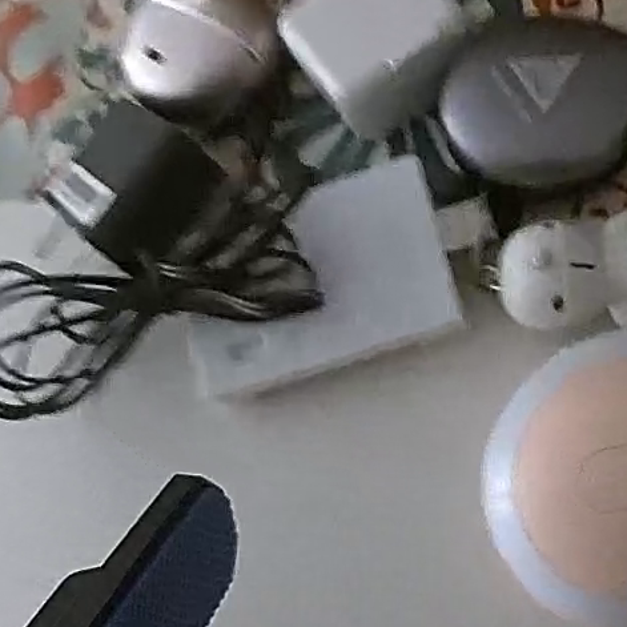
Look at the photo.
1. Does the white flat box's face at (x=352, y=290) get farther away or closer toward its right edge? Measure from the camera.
Closer
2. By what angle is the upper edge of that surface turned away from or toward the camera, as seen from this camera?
Away from the camera by 15 degrees
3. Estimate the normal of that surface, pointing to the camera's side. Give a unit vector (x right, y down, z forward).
(-0.39, -0.22, -0.89)
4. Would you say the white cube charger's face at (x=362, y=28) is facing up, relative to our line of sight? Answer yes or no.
Yes
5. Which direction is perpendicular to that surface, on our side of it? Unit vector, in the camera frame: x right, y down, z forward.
(-0.39, -0.26, -0.89)
